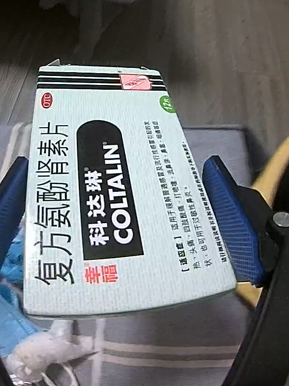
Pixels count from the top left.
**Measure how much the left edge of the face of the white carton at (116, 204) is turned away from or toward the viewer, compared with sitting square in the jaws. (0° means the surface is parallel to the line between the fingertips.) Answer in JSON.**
{"direction": "toward", "degrees": 6}

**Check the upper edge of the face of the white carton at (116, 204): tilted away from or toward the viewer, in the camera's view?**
Away.

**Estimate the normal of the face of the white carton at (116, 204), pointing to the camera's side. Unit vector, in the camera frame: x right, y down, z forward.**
x=0.17, y=-0.48, z=-0.86

